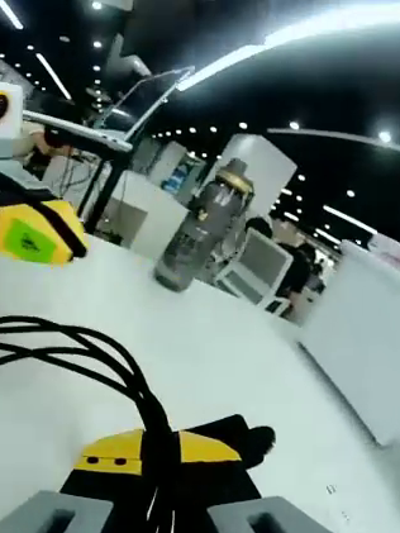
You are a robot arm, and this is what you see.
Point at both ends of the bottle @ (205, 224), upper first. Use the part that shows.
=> (247, 165) and (164, 285)
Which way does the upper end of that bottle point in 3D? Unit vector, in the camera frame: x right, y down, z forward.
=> [0.57, -0.81, -0.12]
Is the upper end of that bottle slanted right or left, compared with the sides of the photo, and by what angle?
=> Right by 35 degrees
